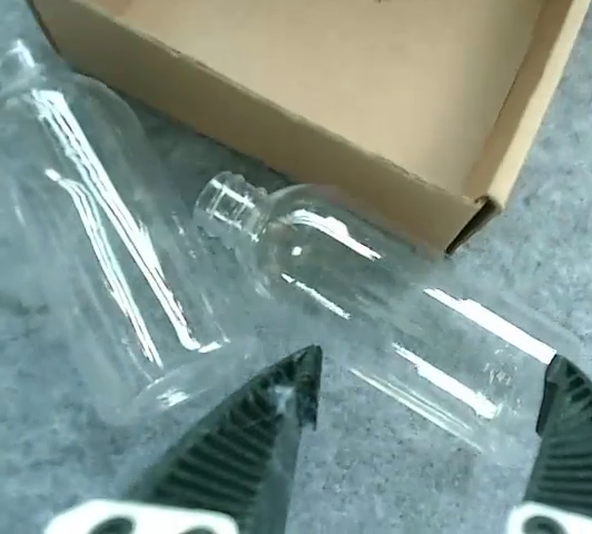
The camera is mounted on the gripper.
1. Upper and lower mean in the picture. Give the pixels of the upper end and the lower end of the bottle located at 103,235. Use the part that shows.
30,38 and 169,407
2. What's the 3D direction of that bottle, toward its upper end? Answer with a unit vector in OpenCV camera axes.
x=-0.41, y=-0.87, z=0.28
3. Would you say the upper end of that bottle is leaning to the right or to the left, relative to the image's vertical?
To the left
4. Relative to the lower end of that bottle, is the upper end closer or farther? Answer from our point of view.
Farther
